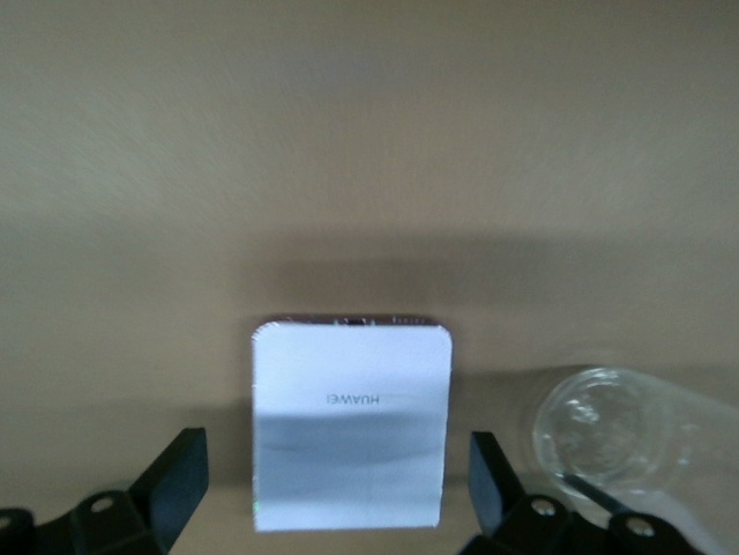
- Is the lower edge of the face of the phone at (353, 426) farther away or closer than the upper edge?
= Farther away.
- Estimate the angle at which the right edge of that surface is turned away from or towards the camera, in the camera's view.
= 5 degrees away from the camera.
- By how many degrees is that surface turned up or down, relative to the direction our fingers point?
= 0 degrees.
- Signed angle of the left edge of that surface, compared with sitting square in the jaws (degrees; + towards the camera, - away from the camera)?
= 6
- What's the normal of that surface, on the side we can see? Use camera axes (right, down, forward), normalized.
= (0.10, 0.12, -0.99)
